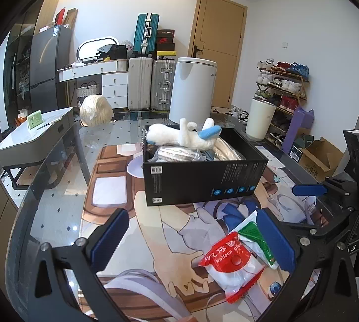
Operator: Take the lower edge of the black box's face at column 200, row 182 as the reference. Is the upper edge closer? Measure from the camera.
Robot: yes
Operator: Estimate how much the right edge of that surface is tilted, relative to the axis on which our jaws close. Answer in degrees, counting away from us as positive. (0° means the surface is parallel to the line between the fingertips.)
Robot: 14
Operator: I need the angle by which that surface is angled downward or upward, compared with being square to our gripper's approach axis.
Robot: down by 21 degrees
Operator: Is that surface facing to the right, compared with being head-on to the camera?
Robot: yes
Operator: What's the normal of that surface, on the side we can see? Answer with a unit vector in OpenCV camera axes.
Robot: (0.17, 0.56, -0.81)
